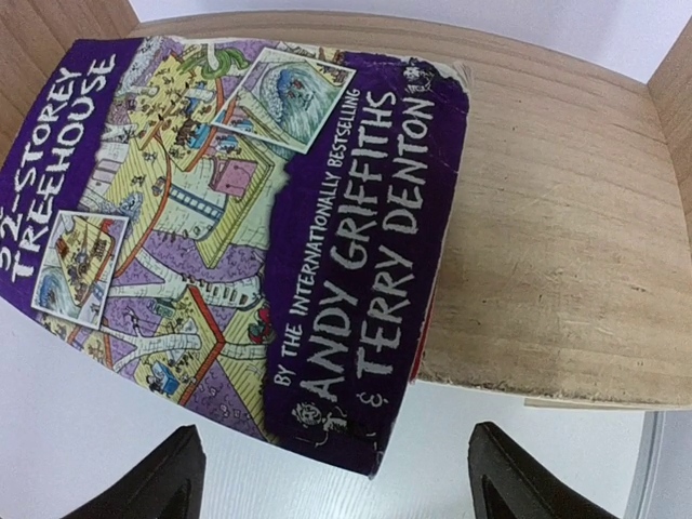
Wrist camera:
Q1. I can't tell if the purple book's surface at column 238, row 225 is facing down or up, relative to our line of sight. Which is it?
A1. up

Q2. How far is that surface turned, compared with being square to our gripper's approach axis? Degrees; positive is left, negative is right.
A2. 6

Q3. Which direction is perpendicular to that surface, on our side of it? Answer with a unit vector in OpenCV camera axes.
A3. [-0.06, -0.28, -0.96]

